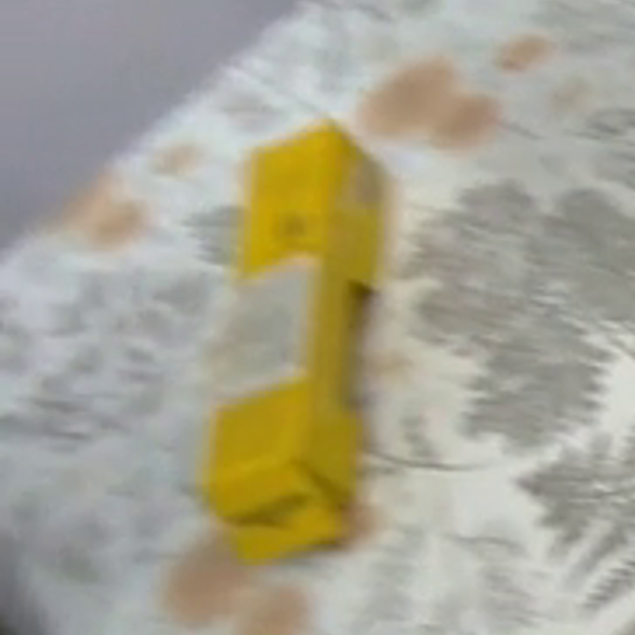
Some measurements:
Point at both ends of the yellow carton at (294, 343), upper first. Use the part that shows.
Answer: (319, 121) and (271, 561)
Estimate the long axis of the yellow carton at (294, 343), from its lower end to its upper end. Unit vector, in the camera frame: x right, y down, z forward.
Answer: [0.09, -0.77, 0.63]
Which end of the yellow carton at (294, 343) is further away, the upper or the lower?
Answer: upper
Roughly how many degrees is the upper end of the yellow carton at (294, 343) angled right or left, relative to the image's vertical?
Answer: right by 6°
